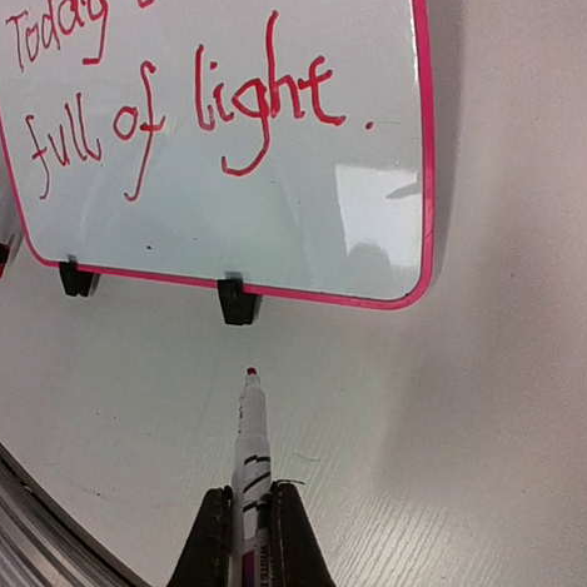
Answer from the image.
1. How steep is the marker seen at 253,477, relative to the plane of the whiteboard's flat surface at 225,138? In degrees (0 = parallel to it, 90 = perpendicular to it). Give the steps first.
Ends: upper 251,368; lower 254,586
Axis, lower to upper (right, down, forward): [-0.10, -0.32, 0.94]
Other normal: [-0.36, 0.47, -0.81]
Result: 61 deg
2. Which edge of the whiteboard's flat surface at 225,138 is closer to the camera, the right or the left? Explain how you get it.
Normal (right, down, forward): [-0.36, 0.47, -0.81]
Result: The right edge
